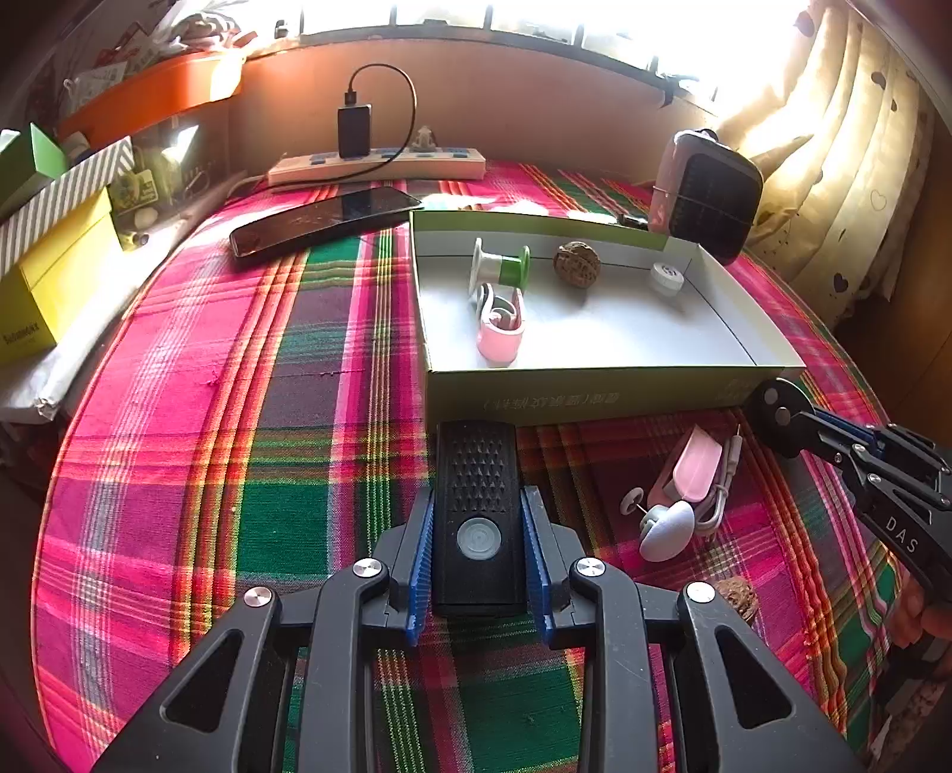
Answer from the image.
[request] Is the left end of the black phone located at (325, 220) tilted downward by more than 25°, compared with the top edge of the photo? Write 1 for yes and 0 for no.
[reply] 0
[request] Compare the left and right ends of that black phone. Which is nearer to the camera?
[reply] Left.
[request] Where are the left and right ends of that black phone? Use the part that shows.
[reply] (232, 252) and (421, 199)
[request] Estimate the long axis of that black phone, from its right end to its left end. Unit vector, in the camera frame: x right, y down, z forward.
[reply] x=-0.80, y=0.39, z=-0.47
